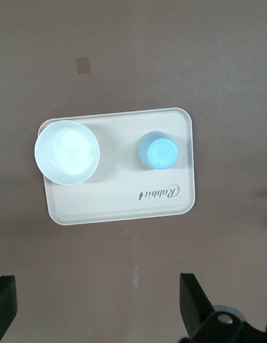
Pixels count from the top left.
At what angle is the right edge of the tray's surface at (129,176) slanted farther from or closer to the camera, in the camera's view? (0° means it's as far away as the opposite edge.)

Farther by 4 degrees

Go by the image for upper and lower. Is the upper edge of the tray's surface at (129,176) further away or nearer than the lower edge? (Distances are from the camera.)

Nearer

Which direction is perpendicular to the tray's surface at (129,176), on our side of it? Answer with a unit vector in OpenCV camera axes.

(0.08, 0.16, -0.98)

